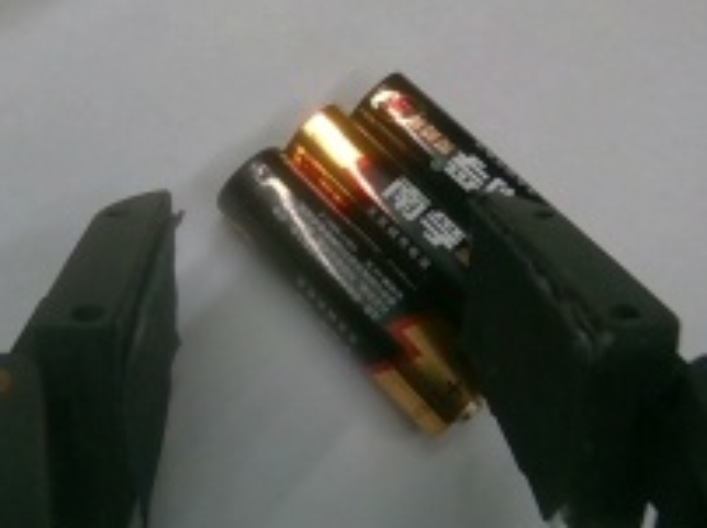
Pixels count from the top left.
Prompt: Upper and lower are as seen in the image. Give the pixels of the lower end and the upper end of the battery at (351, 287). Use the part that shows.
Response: (466, 418) and (243, 165)

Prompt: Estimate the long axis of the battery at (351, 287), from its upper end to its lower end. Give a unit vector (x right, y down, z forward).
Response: (0.66, 0.75, -0.06)

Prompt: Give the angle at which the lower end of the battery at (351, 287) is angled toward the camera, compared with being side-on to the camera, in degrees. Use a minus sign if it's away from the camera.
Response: 2

